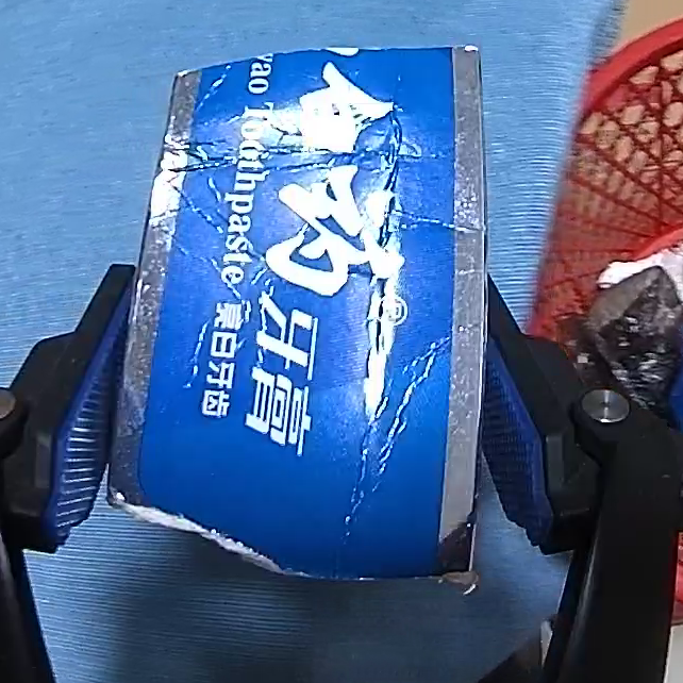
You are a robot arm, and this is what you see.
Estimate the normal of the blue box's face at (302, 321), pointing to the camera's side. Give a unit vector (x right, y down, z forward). (-0.11, -0.21, -0.97)
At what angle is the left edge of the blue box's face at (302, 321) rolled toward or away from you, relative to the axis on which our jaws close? Away from me by 11 degrees.
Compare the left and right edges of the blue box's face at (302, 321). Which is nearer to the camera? The right edge.
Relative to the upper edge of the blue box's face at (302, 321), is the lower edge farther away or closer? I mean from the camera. Closer.
